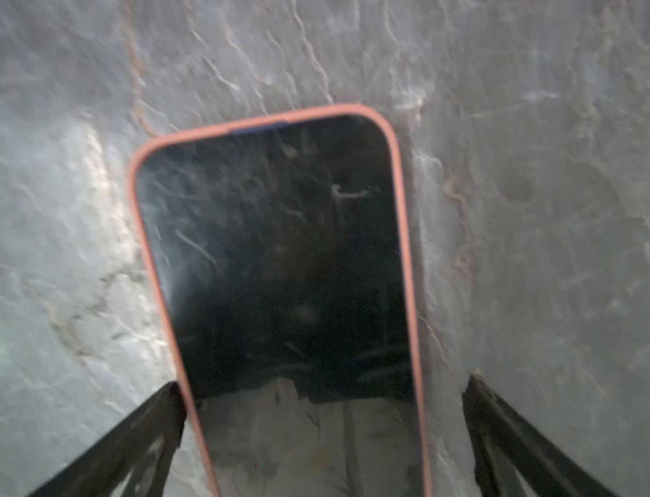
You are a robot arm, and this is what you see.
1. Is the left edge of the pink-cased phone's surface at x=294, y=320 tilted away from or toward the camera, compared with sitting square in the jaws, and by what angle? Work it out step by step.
Normal (right, down, forward): (0.10, 0.23, -0.97)
Line between the fingertips: (1.00, 0.00, 0.02)
Result: 4 deg toward the camera
